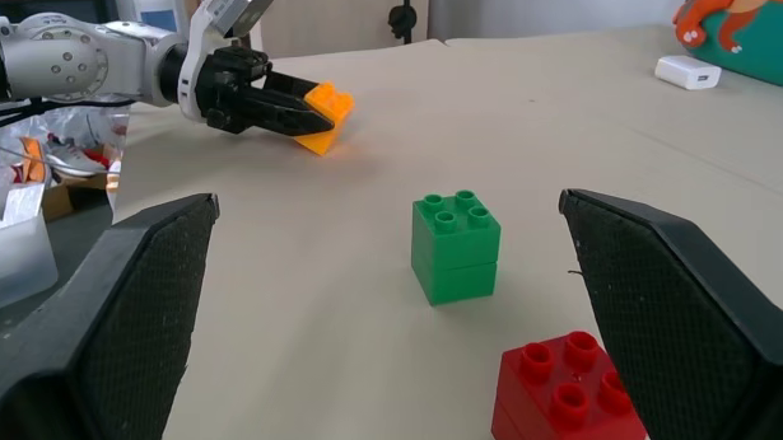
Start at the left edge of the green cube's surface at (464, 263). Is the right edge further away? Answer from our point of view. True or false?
true
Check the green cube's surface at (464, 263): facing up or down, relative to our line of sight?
down
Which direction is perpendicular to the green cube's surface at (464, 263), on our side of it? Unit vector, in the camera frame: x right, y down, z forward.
x=0.24, y=0.50, z=-0.83
